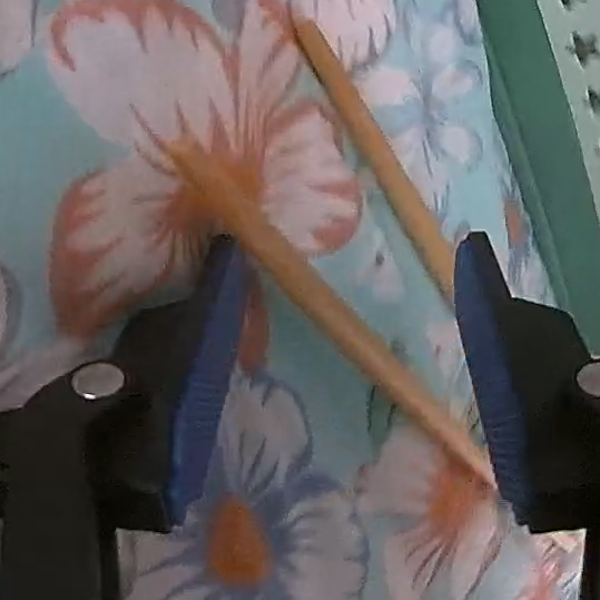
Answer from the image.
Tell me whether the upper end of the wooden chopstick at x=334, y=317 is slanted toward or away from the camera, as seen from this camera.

toward

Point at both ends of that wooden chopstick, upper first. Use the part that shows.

x=178, y=142 and x=498, y=482

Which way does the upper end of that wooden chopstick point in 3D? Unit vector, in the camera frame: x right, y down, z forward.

x=-0.55, y=-0.60, z=-0.58

